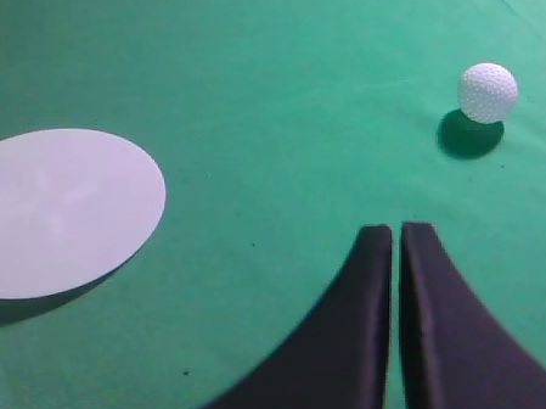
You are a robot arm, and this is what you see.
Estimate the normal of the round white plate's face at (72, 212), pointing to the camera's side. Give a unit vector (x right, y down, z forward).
x=0.01, y=-0.64, z=-0.77

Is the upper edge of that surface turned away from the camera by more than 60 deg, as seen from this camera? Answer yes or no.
no

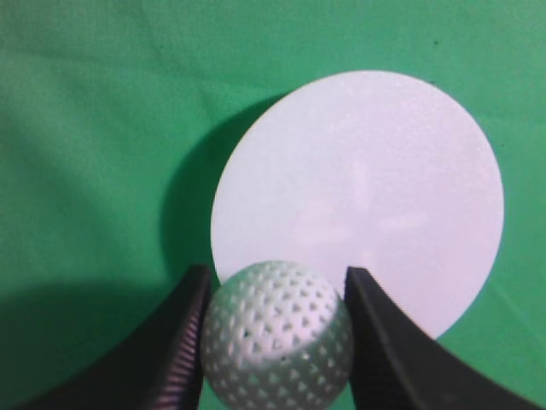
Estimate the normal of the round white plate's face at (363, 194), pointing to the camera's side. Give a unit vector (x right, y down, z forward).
x=0.10, y=0.21, z=-0.97

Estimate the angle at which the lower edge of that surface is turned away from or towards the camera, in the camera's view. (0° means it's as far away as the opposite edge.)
away by 11 deg

